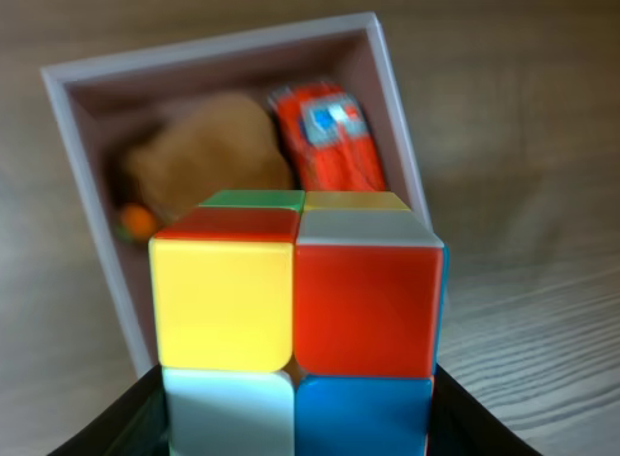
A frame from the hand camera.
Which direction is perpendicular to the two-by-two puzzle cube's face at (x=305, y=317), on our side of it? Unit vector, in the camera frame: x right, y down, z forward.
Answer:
x=-0.02, y=0.22, z=-0.98
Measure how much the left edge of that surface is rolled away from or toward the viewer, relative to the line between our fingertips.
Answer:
2 deg away from the viewer.
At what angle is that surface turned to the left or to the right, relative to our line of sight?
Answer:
2 deg to the left.
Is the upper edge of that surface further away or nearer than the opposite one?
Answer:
Nearer.
